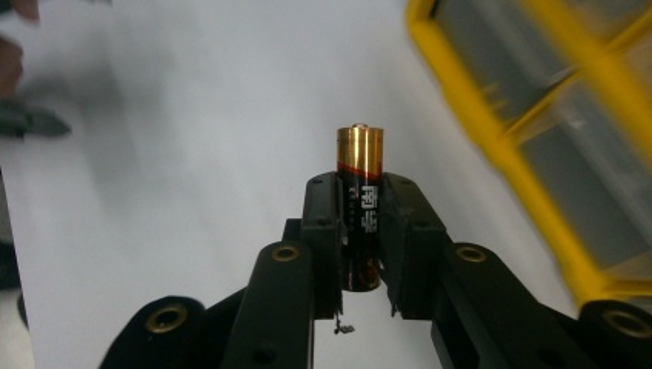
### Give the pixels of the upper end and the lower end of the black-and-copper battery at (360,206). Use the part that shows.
(359,125) and (361,291)

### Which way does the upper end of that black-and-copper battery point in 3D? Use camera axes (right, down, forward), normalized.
x=-0.01, y=-1.00, z=-0.03

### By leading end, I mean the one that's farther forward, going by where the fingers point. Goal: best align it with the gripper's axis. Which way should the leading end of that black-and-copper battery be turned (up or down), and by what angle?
Turn it down by 74 degrees

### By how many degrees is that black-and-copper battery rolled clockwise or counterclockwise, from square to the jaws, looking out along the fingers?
Counterclockwise by 1 degree

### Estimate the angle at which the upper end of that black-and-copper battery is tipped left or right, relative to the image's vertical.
Left by 1 degree

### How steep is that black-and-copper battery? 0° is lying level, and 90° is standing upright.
18 degrees

